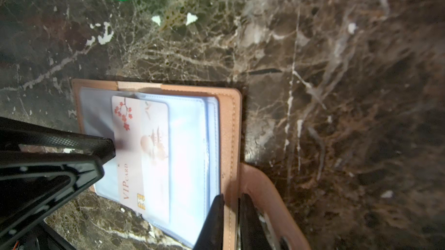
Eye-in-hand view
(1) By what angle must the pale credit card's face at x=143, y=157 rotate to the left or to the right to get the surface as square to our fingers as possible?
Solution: Turn it right by 25 degrees
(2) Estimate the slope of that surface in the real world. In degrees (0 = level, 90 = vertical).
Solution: 1 degree
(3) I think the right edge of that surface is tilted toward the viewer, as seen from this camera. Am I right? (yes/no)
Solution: Yes
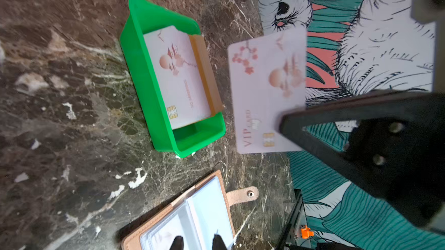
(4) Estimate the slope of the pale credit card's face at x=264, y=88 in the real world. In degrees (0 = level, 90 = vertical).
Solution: 71 degrees
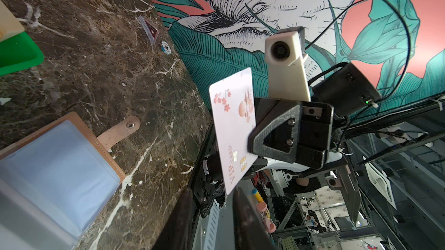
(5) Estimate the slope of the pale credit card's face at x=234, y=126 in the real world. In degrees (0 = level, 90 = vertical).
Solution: 37 degrees
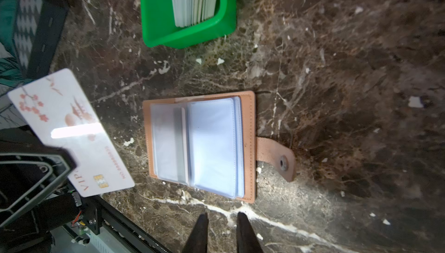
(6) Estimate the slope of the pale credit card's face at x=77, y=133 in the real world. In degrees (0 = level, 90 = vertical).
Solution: 28 degrees
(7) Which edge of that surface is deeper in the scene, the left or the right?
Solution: Left
